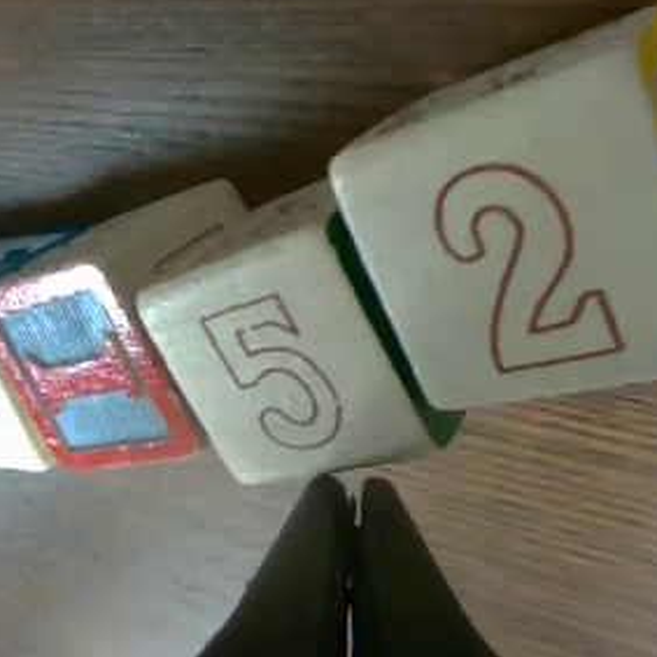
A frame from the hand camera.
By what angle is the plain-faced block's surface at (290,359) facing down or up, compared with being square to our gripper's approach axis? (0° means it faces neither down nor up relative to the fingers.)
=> 2° up
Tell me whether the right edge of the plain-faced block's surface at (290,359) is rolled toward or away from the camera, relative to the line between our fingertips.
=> toward
